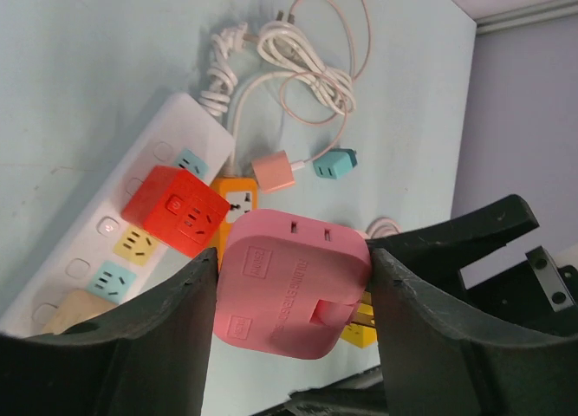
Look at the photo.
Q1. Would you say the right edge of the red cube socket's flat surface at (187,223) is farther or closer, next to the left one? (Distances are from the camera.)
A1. farther

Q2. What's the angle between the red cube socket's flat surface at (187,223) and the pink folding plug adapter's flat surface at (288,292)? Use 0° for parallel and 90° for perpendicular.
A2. 44°

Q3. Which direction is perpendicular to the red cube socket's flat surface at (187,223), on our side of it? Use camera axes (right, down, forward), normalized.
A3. (0.64, 0.13, -0.76)

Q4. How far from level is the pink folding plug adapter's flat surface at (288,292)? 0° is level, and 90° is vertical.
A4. 44°

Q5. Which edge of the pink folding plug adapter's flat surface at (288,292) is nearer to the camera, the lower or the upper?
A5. the upper edge

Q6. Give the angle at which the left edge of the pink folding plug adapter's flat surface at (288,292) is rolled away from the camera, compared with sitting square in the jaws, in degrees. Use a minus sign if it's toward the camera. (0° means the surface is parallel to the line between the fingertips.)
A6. -2

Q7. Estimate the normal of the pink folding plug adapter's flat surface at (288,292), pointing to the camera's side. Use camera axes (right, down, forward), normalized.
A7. (0.01, 0.53, -0.85)

